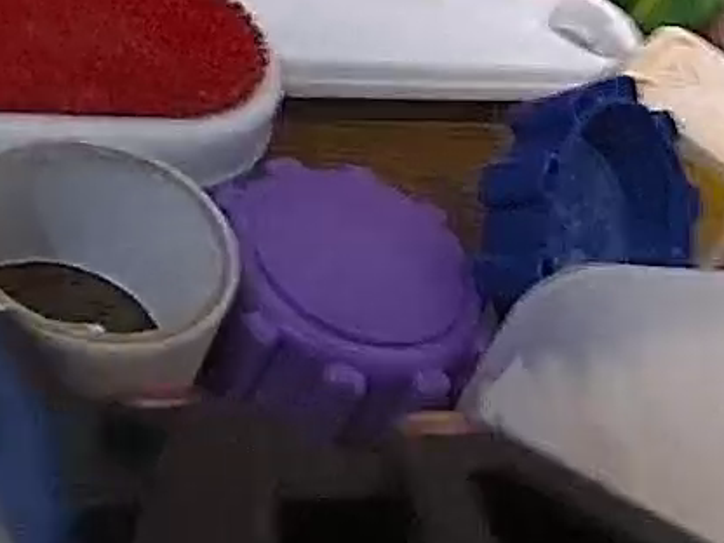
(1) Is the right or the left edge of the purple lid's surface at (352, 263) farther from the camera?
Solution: Right
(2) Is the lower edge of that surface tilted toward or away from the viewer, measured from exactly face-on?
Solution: Toward
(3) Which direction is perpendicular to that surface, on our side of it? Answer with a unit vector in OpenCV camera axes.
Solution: [0.37, -0.67, -0.65]
